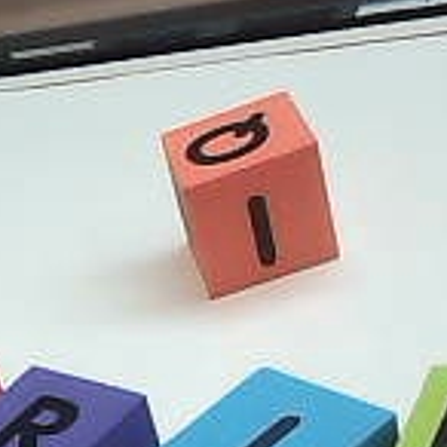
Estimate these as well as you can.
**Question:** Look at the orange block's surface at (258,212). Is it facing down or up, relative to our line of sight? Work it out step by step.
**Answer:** Normal (right, down, forward): [0.17, 0.46, -0.87]
Result: down

